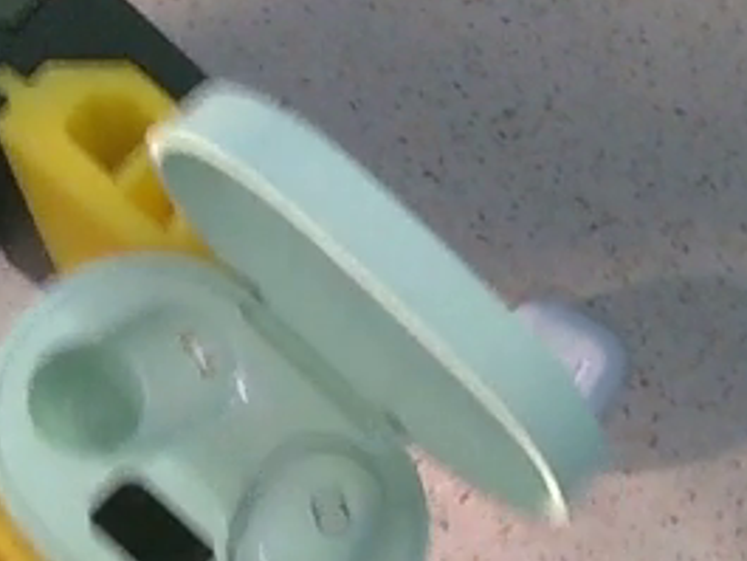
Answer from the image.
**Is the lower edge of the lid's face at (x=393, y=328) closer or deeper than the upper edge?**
deeper

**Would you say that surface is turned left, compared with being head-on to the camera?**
yes

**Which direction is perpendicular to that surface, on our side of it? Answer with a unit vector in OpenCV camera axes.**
(-0.66, 0.69, -0.28)

